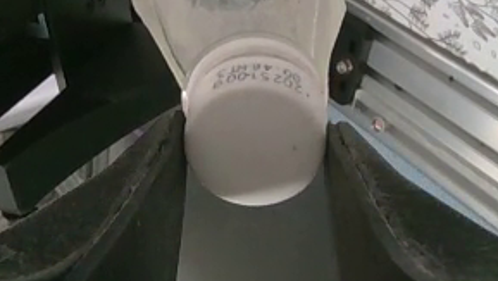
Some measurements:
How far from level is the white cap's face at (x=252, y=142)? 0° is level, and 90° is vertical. 51°
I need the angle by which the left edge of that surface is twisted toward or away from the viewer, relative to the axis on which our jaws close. Away by 1°
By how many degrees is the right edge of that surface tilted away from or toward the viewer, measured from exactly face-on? Toward by 3°
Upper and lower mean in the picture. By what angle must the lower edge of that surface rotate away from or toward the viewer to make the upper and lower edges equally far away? Turn it toward the viewer by 30°
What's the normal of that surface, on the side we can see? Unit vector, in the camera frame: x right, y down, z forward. (-0.04, 0.50, -0.87)
